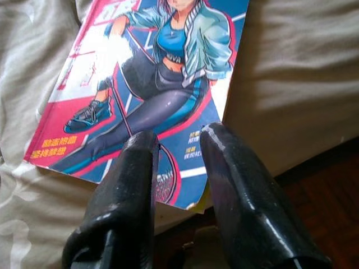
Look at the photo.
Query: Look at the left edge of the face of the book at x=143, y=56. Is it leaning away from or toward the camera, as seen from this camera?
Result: Away from the camera.
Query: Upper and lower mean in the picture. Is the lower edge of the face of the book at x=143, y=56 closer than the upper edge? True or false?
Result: True.
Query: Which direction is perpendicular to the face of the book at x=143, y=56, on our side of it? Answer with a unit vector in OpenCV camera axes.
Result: x=-0.24, y=-0.29, z=-0.93
